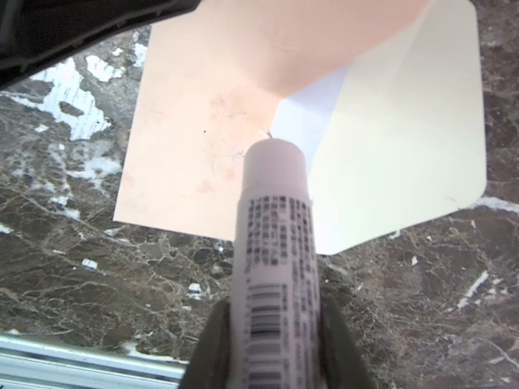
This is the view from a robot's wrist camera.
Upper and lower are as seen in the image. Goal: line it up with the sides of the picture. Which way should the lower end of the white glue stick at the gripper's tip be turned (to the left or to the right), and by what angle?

Turn it left by 1 deg.

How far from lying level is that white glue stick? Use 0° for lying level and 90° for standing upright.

73 deg.

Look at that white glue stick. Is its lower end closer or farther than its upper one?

Closer.

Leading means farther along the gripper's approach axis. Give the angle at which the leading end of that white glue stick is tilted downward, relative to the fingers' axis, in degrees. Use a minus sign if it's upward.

-16

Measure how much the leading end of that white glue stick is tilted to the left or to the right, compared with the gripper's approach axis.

0 deg.

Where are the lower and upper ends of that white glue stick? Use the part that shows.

277,388 and 271,139

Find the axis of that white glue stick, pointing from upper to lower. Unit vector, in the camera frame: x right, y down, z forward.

[0.00, 0.86, -0.52]

